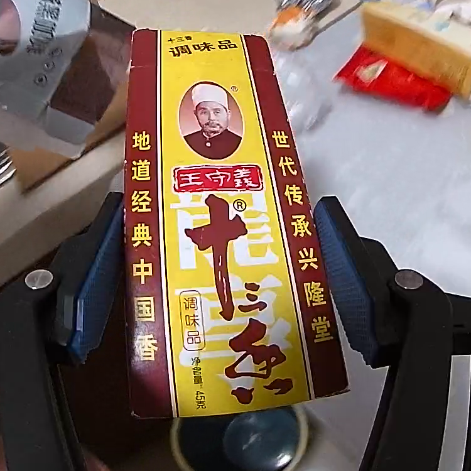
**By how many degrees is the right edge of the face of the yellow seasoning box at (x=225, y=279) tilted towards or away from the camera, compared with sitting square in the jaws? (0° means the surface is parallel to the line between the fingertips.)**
away by 5 degrees

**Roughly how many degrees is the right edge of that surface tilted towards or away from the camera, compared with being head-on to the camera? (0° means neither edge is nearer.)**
away by 6 degrees

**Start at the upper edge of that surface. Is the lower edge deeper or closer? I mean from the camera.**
closer

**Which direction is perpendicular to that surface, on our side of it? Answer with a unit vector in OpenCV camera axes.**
(0.13, -0.33, -0.94)

